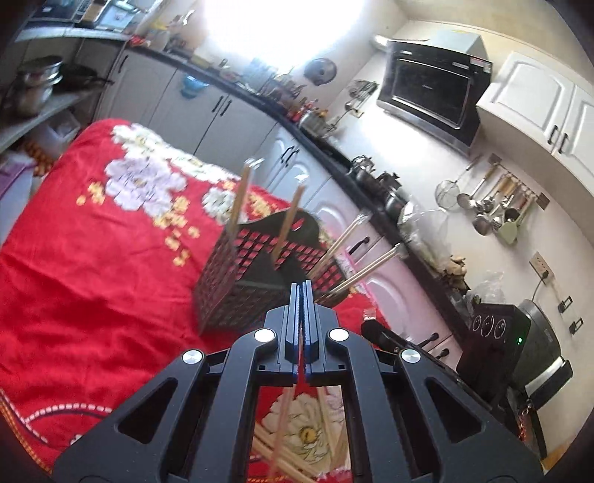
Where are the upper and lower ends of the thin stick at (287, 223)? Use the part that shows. (302, 183) and (272, 263)
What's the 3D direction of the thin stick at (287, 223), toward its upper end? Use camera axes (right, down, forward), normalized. [0.35, -0.90, -0.25]
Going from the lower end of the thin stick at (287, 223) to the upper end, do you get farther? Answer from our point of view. no
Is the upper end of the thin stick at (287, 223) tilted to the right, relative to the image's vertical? yes
